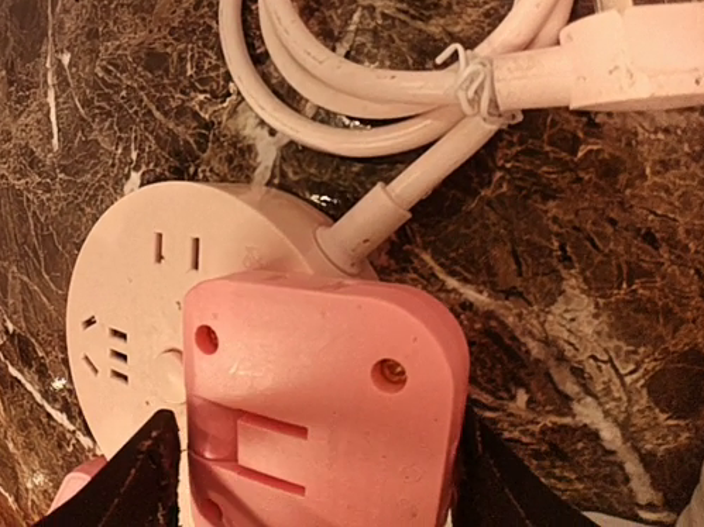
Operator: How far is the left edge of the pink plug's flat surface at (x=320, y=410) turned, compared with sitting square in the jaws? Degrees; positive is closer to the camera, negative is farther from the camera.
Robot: -27
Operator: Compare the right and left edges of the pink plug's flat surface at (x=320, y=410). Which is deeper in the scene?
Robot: Left
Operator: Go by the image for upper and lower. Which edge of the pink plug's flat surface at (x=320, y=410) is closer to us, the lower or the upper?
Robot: Upper
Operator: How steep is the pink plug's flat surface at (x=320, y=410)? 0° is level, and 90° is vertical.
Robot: 1 degree
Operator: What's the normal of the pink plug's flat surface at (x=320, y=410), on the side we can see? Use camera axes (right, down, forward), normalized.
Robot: (-0.39, 0.11, -0.91)
